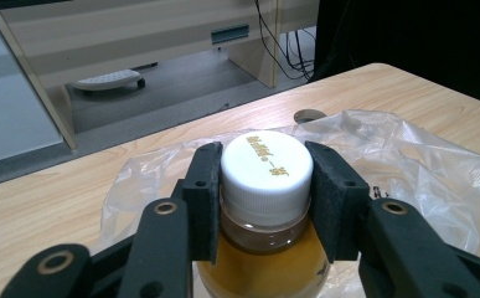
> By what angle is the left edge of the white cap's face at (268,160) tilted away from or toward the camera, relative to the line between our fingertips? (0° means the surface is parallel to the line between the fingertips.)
0°
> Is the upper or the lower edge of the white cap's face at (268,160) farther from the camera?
upper
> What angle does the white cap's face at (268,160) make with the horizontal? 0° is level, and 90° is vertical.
2°
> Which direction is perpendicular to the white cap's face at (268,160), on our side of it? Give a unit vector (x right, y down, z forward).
[0.01, -0.77, -0.64]
